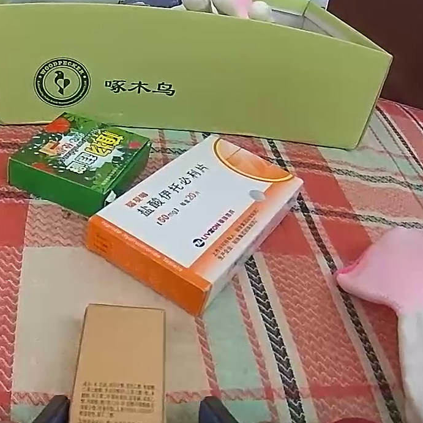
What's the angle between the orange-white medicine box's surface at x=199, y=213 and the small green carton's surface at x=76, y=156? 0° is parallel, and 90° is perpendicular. 1 degree
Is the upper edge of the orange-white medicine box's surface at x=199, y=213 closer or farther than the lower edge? farther
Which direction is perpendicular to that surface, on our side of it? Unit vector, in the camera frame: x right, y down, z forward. x=0.21, y=-0.75, z=-0.62
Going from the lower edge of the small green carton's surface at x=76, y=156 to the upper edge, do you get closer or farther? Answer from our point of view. farther
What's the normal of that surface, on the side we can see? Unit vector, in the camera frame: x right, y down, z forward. x=0.22, y=-0.74, z=-0.64
